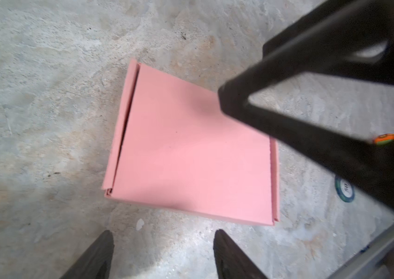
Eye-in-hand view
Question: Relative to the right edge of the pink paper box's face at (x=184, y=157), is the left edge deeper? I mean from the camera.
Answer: Nope

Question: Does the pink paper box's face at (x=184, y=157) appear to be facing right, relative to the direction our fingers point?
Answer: Yep

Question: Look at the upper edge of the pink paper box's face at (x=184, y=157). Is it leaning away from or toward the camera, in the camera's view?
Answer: Away

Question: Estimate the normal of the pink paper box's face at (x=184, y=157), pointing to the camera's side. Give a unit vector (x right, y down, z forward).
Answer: [0.49, -0.26, -0.83]

